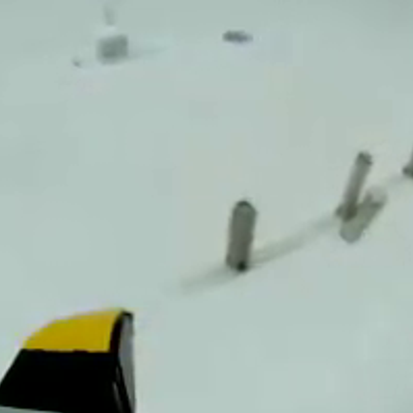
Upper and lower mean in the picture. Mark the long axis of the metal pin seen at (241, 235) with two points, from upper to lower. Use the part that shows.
(245, 200) and (237, 271)
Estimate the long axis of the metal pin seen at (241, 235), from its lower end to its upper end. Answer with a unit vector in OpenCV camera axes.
(0.04, -0.71, -0.71)
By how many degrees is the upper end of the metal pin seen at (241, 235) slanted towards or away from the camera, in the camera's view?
49 deg towards the camera
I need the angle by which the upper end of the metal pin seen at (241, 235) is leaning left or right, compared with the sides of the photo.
7 deg right
